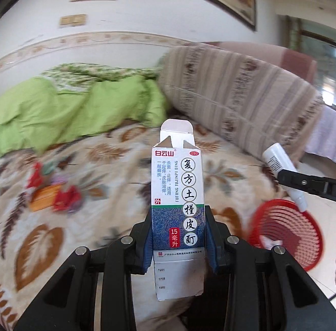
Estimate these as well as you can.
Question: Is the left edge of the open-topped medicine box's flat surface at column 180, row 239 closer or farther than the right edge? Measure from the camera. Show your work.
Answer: Normal (right, down, forward): (0.11, -0.22, -0.97)
Result: closer

